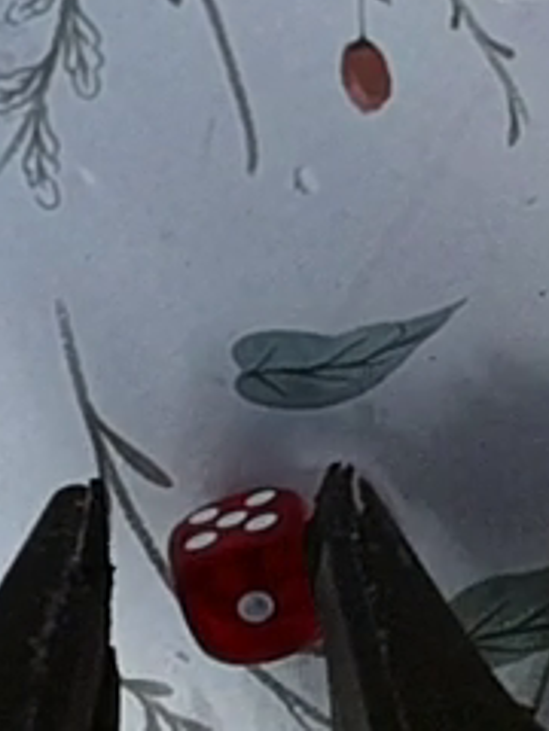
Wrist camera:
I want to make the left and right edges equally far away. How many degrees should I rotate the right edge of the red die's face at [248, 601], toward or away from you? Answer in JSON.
{"turn": "toward", "degrees": 1}
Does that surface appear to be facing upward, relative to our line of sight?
no
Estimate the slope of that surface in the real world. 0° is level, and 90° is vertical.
3 degrees
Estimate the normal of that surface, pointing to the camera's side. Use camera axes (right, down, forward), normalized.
(0.05, 0.31, -0.95)
